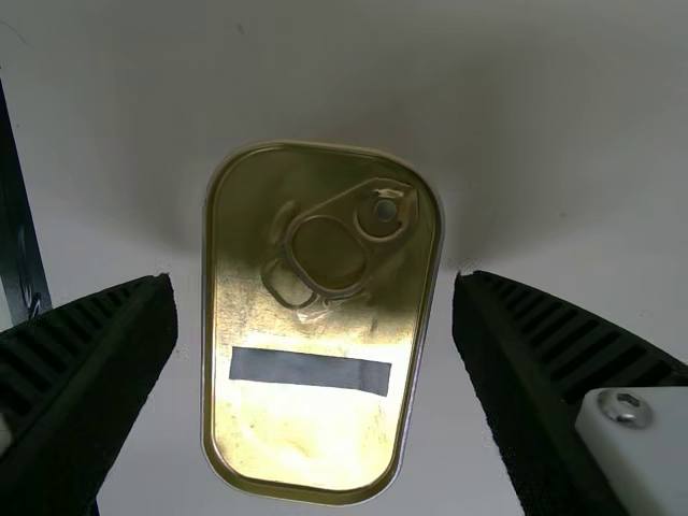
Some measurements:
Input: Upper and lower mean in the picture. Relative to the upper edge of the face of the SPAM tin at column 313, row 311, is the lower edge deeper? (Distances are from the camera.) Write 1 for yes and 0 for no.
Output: 1
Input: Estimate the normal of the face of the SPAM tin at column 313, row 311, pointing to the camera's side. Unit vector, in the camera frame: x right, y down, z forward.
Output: x=-0.06, y=0.29, z=-0.95
